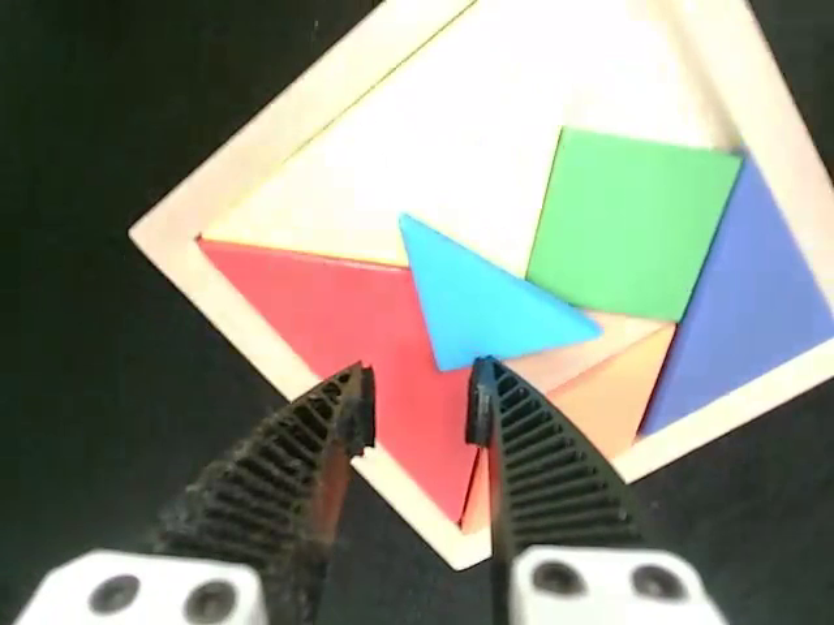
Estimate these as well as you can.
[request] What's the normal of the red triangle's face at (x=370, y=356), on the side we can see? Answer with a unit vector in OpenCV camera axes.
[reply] x=0.00, y=0.44, z=-0.90
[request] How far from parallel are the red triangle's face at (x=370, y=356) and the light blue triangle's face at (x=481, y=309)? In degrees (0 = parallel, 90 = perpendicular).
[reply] 3 degrees
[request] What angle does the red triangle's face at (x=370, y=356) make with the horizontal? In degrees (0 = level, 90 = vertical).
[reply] 2 degrees
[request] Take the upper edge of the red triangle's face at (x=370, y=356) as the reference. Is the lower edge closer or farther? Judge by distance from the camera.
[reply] farther
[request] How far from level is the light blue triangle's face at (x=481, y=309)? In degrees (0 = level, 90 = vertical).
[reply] 4 degrees
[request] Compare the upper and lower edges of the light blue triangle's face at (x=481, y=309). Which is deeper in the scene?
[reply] lower
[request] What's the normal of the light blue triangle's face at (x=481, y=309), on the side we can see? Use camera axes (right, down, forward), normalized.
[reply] x=-0.04, y=0.43, z=-0.90
